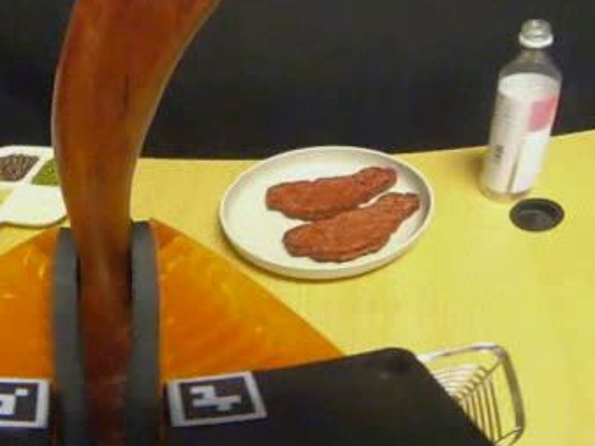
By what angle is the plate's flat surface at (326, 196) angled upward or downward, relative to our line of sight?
50 degrees upward.
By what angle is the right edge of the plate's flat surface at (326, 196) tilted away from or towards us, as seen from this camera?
6 degrees towards us.
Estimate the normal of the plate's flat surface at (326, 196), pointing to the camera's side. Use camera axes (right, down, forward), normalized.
[-0.08, -0.73, -0.68]
